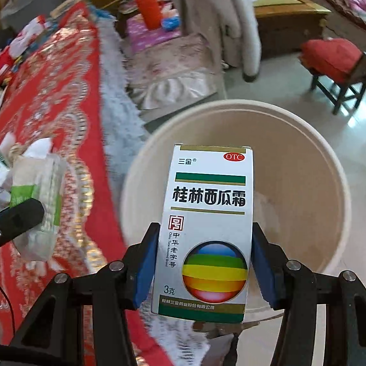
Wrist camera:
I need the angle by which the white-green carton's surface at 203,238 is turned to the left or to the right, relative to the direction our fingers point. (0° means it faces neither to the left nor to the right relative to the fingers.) to the left by 6 deg
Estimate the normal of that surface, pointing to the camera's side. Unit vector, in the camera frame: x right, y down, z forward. [-0.16, -0.32, -0.93]
